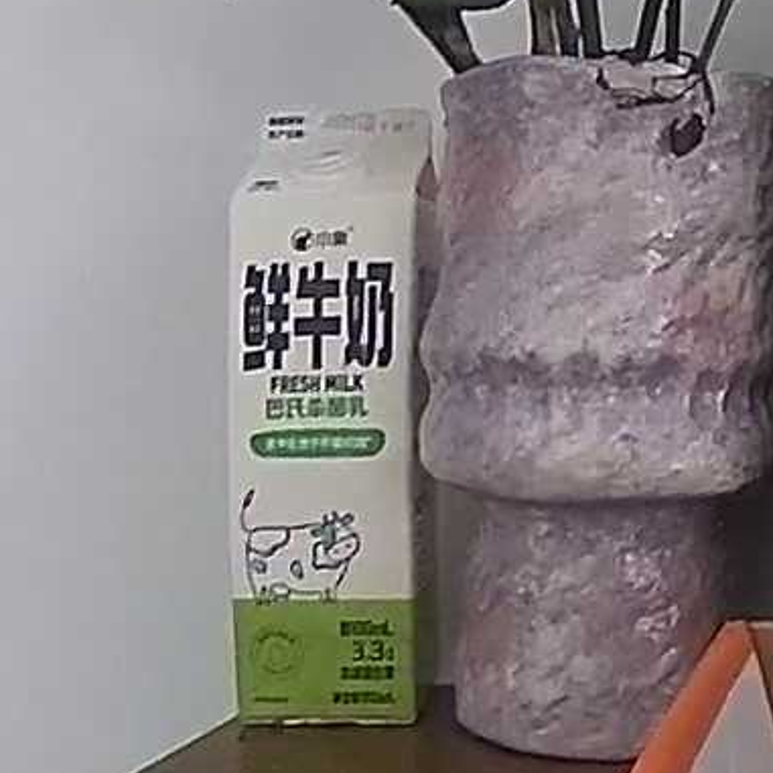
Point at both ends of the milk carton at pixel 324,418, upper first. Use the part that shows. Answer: 341,109 and 325,728
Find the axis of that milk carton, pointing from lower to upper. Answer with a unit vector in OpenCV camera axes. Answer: [0.02, -1.00, -0.04]
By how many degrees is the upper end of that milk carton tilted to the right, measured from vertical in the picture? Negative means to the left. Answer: 2
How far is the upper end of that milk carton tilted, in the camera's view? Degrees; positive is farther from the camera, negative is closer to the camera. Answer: -4
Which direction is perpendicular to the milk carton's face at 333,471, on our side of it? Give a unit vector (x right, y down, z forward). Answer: [-0.19, 0.04, -0.98]
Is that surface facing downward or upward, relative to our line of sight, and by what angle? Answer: downward by 6°
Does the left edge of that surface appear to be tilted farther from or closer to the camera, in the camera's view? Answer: farther from the camera
